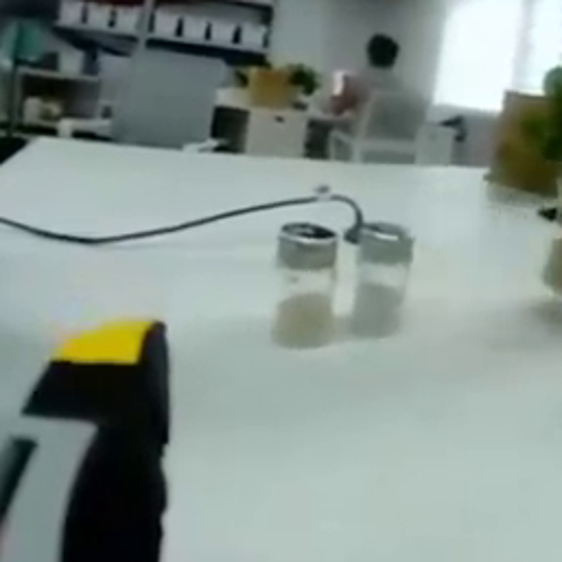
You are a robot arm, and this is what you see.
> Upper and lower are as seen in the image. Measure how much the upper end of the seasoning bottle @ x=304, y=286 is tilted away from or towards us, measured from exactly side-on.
26 deg towards
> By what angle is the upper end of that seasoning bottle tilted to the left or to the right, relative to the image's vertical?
3 deg right
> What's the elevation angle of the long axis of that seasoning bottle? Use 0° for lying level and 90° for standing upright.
88 deg
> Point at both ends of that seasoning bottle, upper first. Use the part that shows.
x=308, y=223 and x=301, y=347
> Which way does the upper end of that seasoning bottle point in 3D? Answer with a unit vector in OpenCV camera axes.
[0.05, -0.90, -0.42]
